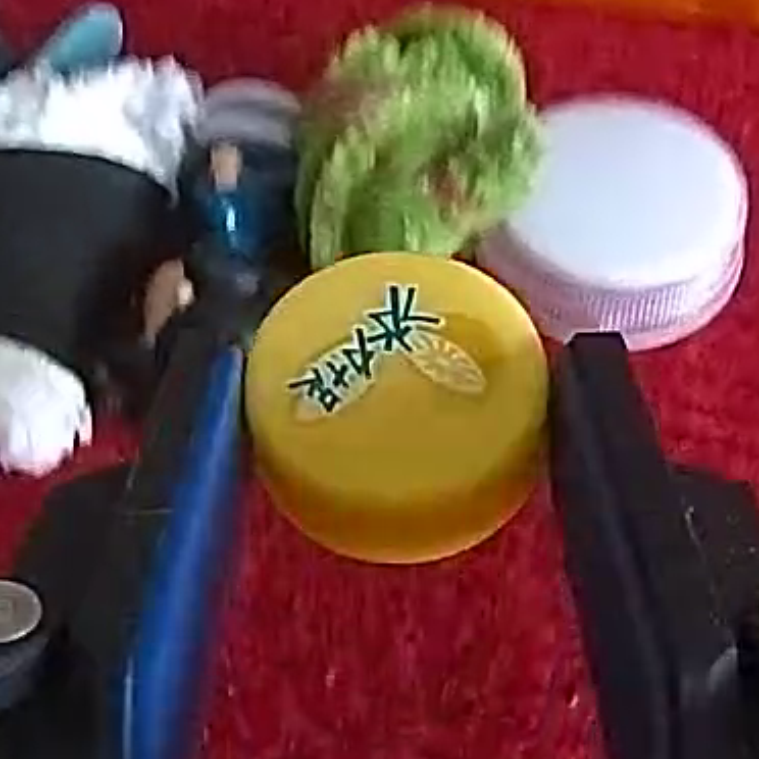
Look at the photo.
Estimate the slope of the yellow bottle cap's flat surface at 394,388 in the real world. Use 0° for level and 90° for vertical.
12 degrees
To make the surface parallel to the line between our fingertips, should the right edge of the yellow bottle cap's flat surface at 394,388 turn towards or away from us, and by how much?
Turn it 6 degrees away from us
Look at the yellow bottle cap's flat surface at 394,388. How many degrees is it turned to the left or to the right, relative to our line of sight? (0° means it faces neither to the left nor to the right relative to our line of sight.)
6 degrees left
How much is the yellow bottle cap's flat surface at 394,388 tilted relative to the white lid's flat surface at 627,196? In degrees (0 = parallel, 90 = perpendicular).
11 degrees
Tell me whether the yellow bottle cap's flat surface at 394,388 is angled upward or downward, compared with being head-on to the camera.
Up
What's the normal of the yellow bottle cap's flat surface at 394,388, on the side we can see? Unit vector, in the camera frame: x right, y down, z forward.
[-0.10, -0.41, -0.90]
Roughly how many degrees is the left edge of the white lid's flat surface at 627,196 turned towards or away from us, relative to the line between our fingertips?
1 degree away
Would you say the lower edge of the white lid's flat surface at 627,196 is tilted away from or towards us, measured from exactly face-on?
Towards
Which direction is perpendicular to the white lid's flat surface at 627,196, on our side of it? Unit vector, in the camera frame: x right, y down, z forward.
[-0.02, -0.56, -0.83]
